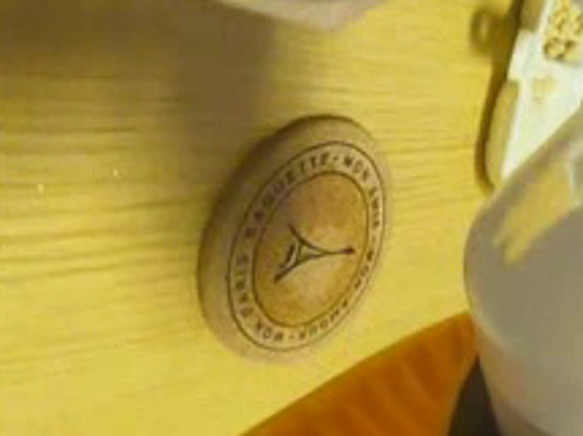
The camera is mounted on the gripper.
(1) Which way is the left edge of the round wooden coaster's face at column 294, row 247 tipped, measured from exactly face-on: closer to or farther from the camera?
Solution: closer to the camera
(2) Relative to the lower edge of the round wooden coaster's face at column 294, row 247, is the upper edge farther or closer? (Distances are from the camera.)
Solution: closer
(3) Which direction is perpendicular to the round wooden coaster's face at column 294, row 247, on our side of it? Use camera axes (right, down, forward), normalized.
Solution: (0.72, 0.24, -0.65)
